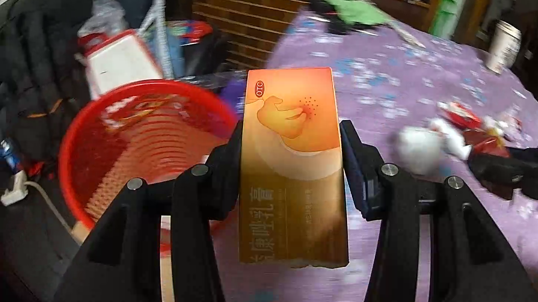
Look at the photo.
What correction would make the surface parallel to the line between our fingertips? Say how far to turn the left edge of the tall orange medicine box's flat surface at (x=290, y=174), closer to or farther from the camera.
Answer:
Turn it 1 deg closer to the camera.
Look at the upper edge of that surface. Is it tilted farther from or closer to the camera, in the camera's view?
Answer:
Farther from the camera.
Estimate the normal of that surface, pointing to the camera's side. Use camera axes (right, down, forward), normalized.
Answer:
(-0.10, -0.29, -0.95)
